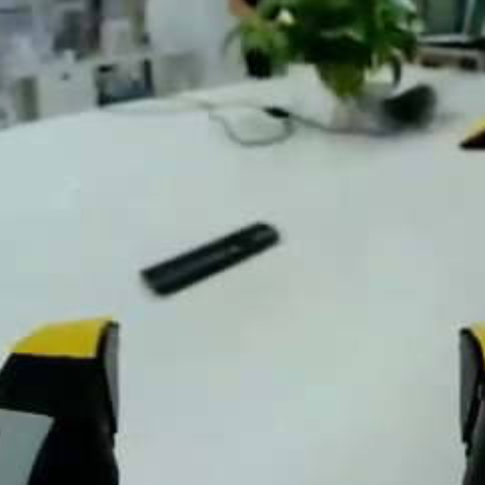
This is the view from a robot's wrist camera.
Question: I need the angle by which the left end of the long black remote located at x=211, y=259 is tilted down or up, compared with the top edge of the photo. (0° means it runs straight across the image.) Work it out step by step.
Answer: Ends: left x=147, y=287; right x=275, y=228
Result: down by 25 degrees

